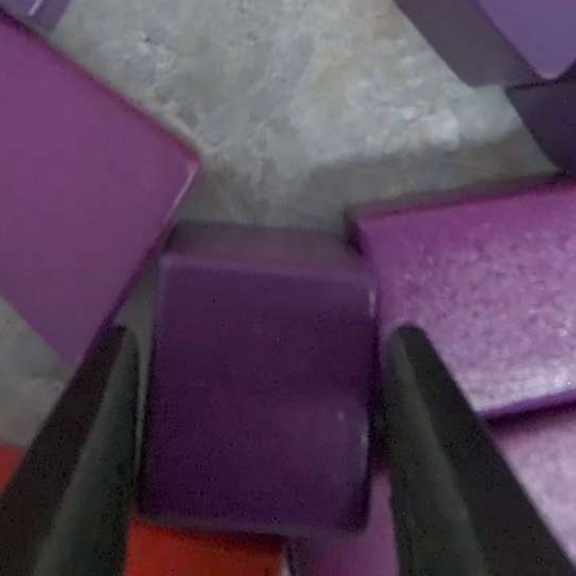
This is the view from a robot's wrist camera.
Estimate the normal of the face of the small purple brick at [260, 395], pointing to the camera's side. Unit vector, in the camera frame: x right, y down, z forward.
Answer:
[0.11, 0.23, -0.97]
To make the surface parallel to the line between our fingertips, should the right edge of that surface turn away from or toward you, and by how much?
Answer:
Turn it 5 deg toward me.
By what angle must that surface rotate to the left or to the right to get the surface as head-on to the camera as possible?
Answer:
Turn it 4 deg left.
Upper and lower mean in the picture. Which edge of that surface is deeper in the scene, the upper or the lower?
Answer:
Lower.
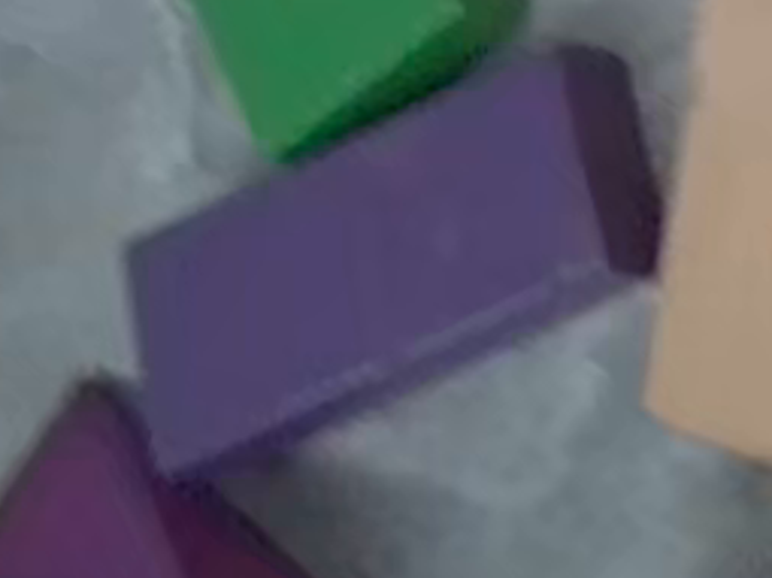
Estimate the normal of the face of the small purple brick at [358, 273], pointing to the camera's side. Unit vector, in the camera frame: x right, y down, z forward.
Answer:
[-0.60, 0.06, -0.80]
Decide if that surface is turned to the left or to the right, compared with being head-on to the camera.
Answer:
Left.
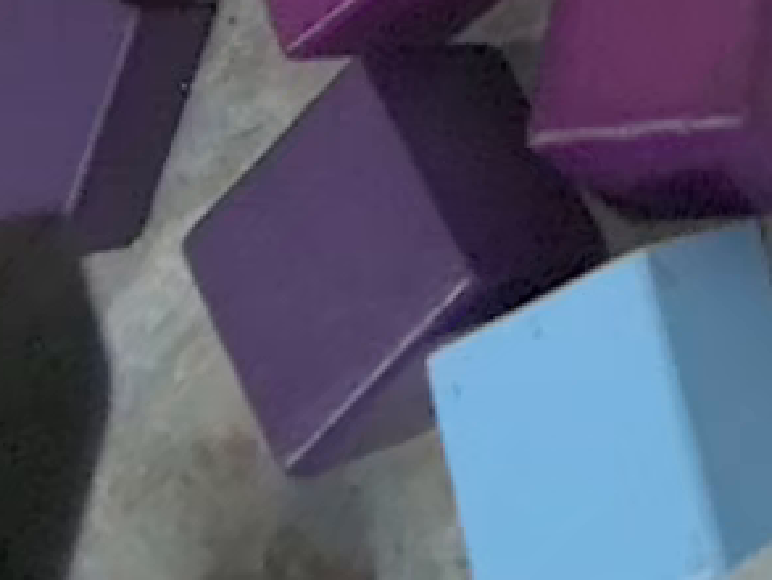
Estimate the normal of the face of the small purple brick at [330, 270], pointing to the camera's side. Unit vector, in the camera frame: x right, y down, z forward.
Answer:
[-0.60, 0.06, -0.80]
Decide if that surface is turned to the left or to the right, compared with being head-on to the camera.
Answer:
Left.
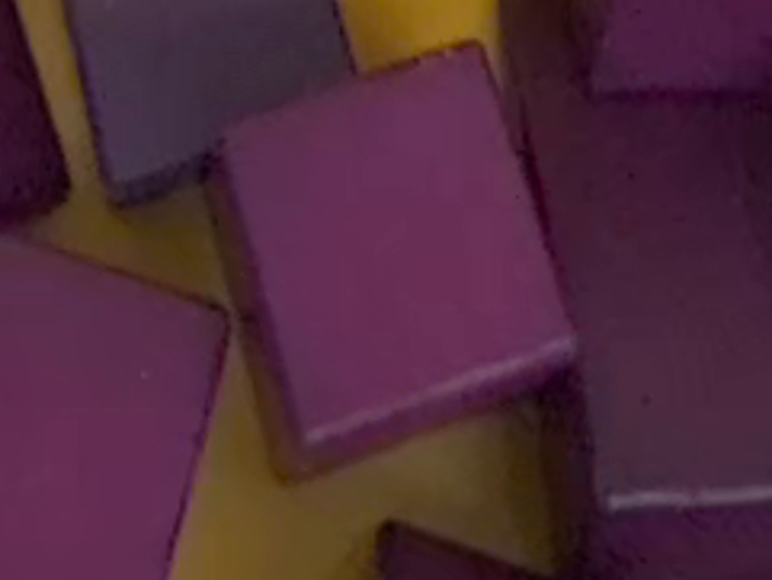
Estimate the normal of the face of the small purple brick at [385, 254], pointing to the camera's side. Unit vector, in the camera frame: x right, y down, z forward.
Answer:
[0.10, -0.14, -0.99]
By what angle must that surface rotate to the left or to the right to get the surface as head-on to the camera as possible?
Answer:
Turn it 6 deg left.
